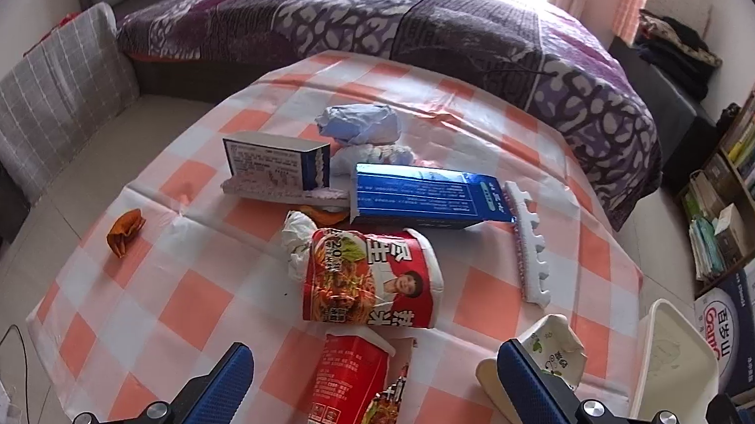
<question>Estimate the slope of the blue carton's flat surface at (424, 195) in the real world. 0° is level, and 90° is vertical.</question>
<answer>11 degrees</answer>
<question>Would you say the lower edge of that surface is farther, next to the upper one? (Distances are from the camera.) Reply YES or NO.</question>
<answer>NO</answer>
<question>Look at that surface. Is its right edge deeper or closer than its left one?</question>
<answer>deeper</answer>
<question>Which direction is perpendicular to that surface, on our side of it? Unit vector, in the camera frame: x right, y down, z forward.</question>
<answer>x=0.26, y=-0.56, z=-0.78</answer>
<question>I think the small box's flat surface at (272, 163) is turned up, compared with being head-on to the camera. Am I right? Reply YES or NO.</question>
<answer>NO</answer>
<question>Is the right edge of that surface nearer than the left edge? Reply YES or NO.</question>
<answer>YES</answer>
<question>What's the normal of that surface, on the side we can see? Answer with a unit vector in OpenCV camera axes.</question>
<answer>x=-0.24, y=0.68, z=-0.69</answer>
